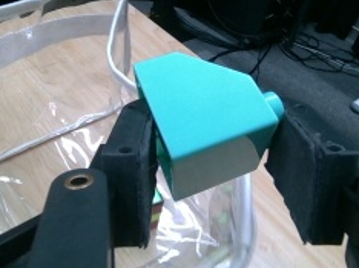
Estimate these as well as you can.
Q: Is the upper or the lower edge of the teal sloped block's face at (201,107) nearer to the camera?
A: The lower edge.
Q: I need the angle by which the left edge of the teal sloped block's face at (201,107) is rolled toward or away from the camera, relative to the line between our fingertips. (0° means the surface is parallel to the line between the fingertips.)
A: 1 degree away from the camera.
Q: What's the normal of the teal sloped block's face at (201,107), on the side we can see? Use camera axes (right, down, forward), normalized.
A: [-0.02, -0.52, -0.85]
